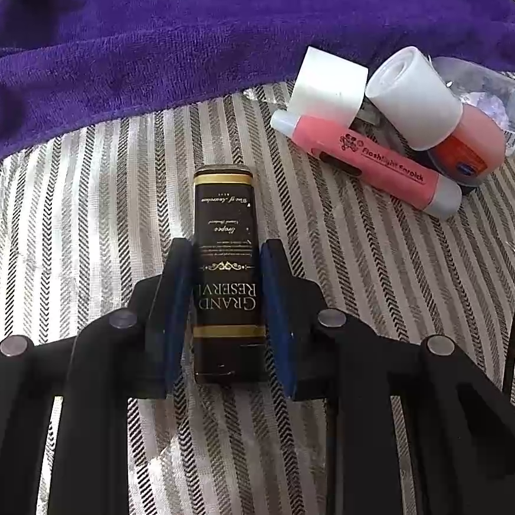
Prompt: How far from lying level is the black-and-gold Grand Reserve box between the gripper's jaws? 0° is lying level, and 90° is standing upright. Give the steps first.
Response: Ends: lower <229, 384>; upper <225, 164>
Axis, upper to lower (right, down, forward): x=0.05, y=0.97, z=-0.25
Up: x=0.09, y=-0.28, z=-0.95
Result: 2°

